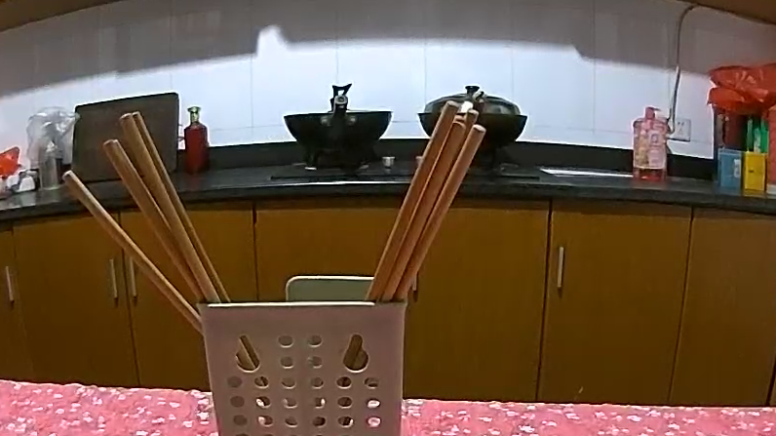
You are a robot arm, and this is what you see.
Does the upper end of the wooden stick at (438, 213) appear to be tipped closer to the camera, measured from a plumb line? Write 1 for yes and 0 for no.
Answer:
1
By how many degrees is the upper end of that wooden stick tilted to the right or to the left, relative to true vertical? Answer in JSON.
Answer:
{"direction": "right", "degrees": 22}
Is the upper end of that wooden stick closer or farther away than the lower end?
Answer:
closer
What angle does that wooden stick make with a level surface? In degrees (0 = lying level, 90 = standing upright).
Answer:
61 deg
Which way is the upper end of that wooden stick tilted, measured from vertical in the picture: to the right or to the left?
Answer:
right
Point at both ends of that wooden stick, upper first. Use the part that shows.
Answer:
(480, 125) and (397, 301)
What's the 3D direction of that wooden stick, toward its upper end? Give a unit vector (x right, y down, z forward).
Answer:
x=0.33, y=-0.82, z=-0.47
